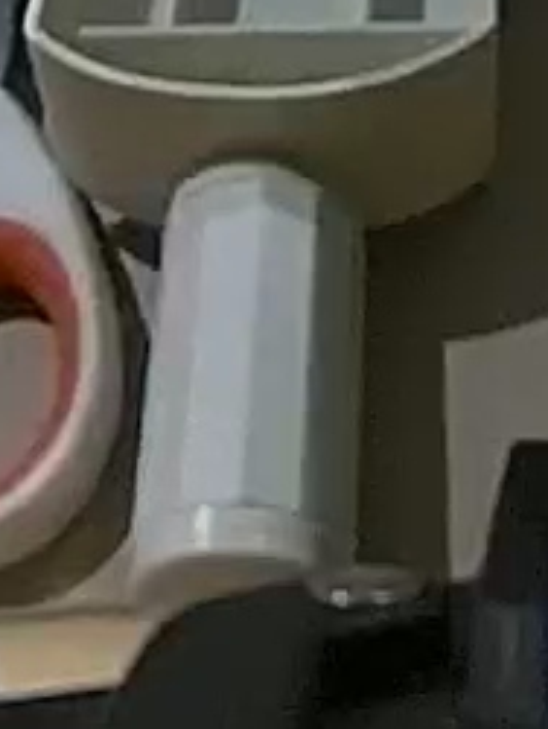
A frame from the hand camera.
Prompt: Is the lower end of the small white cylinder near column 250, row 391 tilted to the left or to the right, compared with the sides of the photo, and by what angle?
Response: 5° to the left

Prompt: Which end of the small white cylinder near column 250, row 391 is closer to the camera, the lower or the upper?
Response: The lower end

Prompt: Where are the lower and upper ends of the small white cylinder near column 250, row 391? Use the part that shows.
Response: column 231, row 618 and column 271, row 164

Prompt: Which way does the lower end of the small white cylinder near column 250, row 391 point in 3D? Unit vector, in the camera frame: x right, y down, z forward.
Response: [-0.07, 0.82, -0.57]

